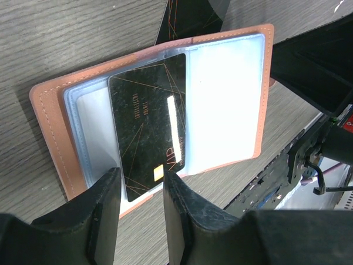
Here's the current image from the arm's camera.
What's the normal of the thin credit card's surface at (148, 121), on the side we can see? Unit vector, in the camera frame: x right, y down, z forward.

[0.68, 0.34, -0.65]

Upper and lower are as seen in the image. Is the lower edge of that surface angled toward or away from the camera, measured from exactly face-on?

away

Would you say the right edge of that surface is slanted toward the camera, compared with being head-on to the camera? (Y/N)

N

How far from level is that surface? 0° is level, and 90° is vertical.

2°

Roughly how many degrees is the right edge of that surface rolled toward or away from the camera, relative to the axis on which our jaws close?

36° away

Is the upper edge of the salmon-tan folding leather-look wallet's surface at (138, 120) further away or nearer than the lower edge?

nearer

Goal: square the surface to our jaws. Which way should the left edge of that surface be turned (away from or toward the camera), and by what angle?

turn it 34° away from the camera

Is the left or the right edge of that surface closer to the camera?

left

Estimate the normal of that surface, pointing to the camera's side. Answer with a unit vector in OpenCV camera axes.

[0.65, 0.34, -0.68]

